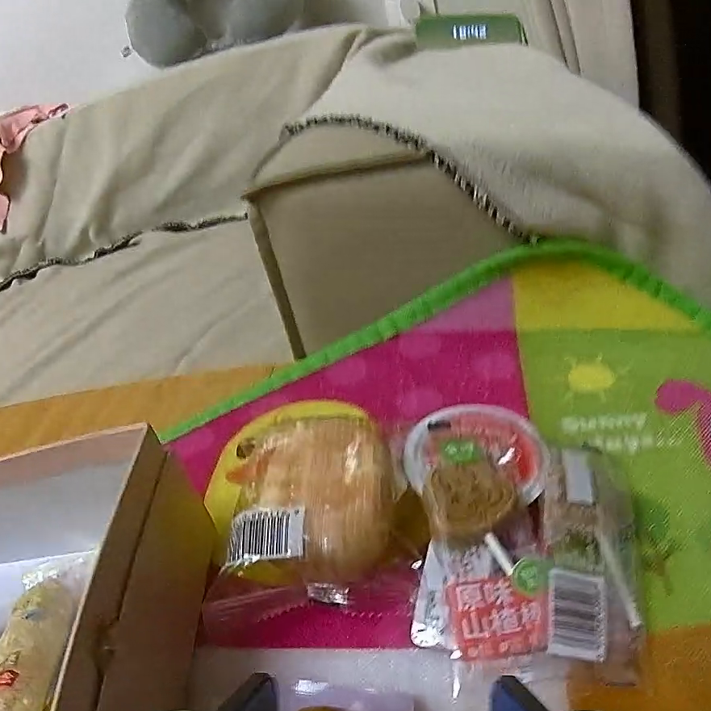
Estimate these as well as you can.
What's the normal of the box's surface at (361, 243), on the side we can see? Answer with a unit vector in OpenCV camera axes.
(-0.16, 0.48, -0.86)
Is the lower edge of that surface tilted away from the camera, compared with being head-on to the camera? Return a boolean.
True
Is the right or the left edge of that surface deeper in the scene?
Left
